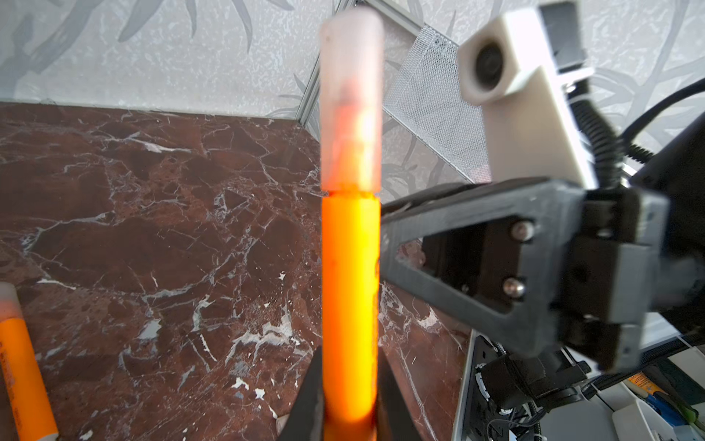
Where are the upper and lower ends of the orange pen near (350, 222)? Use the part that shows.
(349, 7) and (351, 440)

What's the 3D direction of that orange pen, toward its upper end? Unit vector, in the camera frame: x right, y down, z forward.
(0.00, -0.99, -0.12)

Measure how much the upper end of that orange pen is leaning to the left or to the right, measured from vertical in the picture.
0 degrees.

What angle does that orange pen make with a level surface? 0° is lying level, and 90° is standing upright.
48 degrees.

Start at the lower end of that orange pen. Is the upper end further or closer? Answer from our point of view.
Closer.

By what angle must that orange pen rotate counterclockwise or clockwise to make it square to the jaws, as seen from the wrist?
0 degrees.

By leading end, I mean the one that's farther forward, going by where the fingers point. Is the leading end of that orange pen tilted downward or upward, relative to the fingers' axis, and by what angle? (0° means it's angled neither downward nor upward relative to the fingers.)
Up by 70 degrees.

